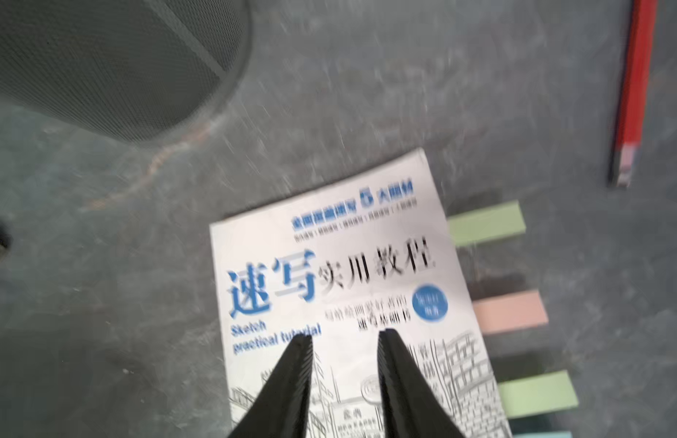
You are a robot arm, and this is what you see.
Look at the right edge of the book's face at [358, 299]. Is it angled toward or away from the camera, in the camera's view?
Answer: toward the camera
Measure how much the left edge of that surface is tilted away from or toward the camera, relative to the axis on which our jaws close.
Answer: 13 deg away from the camera
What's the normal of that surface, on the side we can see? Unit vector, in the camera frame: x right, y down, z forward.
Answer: [-0.26, -0.13, -0.96]
